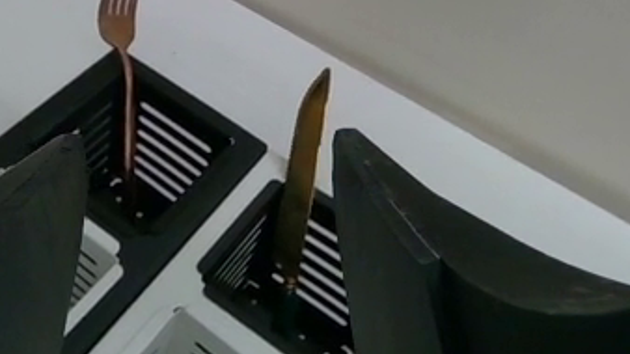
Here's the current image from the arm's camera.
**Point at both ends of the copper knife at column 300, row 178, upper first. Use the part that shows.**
column 320, row 68 and column 280, row 293

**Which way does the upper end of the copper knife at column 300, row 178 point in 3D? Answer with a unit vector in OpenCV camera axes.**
x=0.18, y=-0.93, z=-0.32

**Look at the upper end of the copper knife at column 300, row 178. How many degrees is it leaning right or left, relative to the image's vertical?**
10° right

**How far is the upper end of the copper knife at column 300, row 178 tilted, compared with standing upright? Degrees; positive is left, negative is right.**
14

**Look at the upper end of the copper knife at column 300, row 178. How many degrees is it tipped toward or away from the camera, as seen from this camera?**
19° toward the camera

